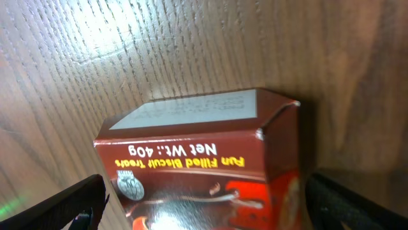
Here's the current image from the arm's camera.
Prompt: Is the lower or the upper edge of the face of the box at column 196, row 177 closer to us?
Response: Upper

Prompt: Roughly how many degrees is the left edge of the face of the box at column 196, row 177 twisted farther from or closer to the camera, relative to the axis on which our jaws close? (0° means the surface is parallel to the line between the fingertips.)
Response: 14° farther

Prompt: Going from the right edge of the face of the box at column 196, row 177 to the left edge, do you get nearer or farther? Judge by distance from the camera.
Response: Farther

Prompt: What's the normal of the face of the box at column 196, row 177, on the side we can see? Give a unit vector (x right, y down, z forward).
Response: [-0.24, 0.37, -0.90]

